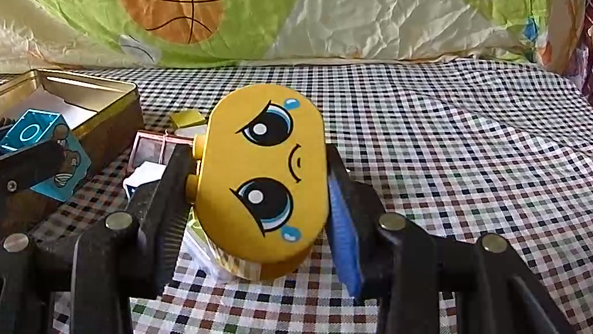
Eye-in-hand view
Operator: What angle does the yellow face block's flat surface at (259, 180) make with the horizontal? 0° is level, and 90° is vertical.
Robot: 27 deg
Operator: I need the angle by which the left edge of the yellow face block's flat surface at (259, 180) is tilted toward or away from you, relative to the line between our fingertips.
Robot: 0 deg
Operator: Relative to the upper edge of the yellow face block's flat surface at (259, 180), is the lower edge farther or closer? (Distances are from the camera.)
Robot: closer
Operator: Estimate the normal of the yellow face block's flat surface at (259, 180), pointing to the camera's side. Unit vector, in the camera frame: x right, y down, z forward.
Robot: x=0.10, y=-0.46, z=-0.88
